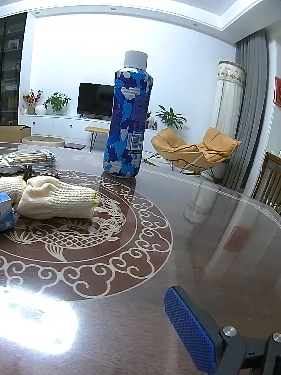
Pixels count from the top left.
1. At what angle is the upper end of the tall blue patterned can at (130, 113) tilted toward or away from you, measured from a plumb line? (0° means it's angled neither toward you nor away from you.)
Away by 1 deg
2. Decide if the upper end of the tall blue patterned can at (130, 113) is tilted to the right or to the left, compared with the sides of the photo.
Right
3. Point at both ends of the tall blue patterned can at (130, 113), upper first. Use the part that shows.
(138, 51) and (119, 176)
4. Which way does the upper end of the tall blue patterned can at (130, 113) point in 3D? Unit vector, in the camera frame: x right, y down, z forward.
(0.24, -0.91, -0.33)
